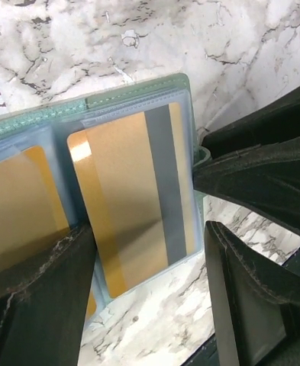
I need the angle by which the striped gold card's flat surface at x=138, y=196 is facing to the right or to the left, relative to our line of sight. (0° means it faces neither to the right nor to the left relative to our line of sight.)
Right by 34°
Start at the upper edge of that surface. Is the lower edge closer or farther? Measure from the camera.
Farther
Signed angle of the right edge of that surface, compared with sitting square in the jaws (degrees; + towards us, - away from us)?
-36
